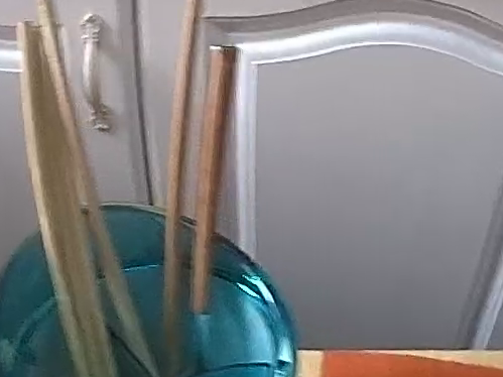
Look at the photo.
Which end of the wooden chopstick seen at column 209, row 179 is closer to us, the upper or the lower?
The upper end.
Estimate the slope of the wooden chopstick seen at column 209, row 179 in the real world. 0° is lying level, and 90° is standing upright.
70°.
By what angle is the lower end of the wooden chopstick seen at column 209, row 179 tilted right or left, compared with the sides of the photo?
6° left.
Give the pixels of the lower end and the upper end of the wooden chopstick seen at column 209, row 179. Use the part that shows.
column 198, row 314 and column 226, row 45
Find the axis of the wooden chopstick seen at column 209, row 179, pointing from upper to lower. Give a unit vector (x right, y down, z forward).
x=-0.11, y=0.95, z=0.28
